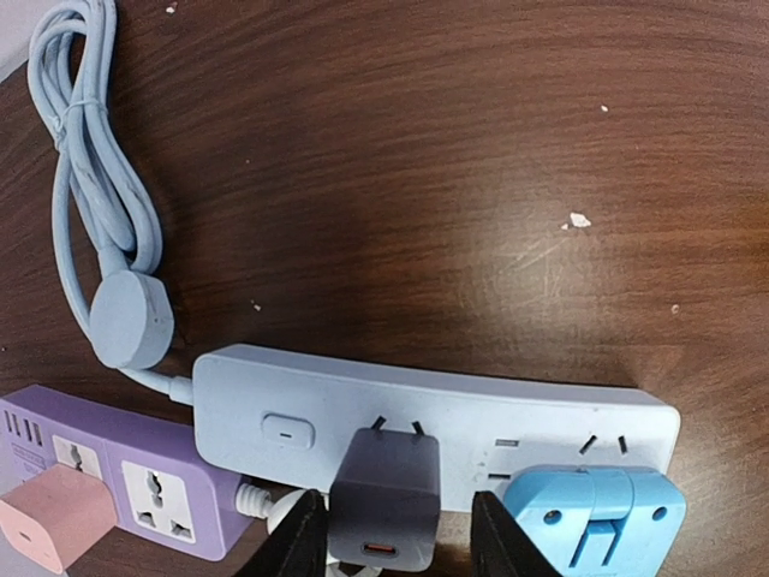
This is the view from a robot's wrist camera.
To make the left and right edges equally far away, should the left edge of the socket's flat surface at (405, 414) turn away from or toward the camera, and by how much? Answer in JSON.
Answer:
{"turn": "toward", "degrees": 4}
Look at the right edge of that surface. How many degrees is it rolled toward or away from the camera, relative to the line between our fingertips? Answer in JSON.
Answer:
{"direction": "toward", "degrees": 5}
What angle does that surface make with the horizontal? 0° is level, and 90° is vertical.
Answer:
2 degrees.
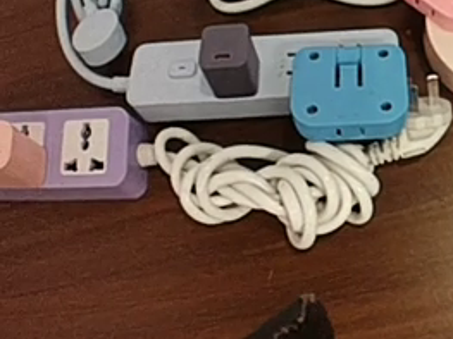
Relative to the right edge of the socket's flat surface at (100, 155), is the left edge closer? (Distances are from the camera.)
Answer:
No.
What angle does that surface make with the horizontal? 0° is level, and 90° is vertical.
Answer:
1 degree.
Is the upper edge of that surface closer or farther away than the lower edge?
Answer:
Farther away.
